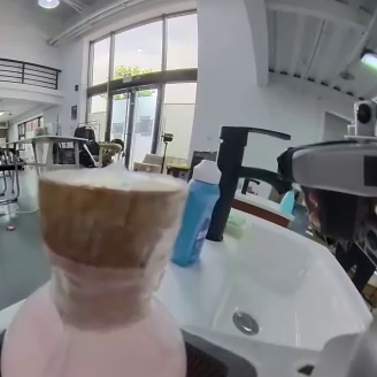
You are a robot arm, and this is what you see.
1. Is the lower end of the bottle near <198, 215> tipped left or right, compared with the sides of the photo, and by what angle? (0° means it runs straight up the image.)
left by 16 degrees
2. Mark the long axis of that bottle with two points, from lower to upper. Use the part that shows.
<181, 266> and <211, 160>
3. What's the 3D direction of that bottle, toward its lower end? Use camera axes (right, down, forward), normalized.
(-0.22, 0.97, 0.06)
